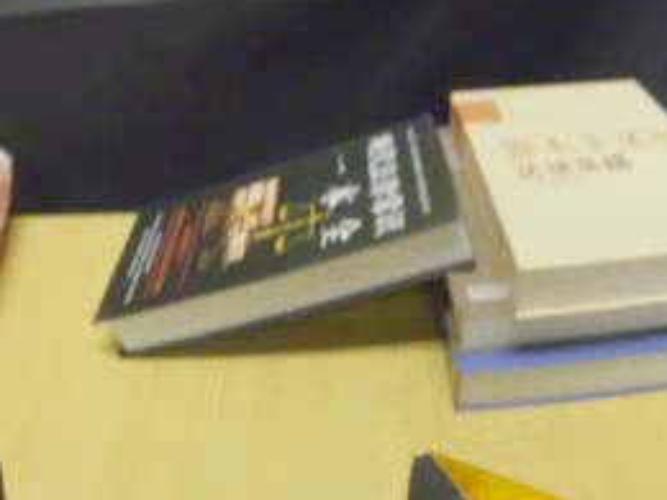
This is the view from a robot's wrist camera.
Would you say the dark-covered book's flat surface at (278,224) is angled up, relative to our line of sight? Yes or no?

yes

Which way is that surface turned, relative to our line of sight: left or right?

left

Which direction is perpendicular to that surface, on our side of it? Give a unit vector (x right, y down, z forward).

(-0.41, -0.71, -0.57)

